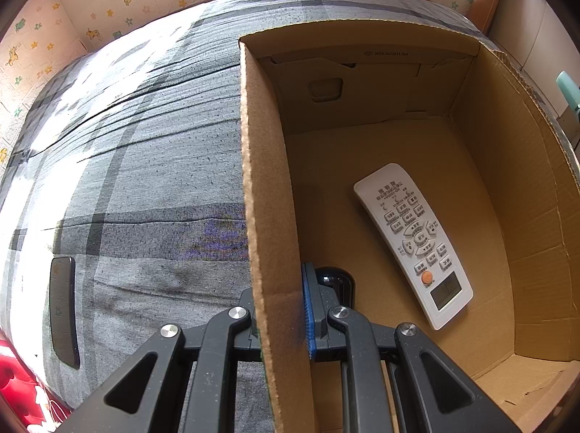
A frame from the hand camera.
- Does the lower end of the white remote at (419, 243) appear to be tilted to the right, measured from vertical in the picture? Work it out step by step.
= Ends: lower (455, 320); upper (373, 171)
Result: yes
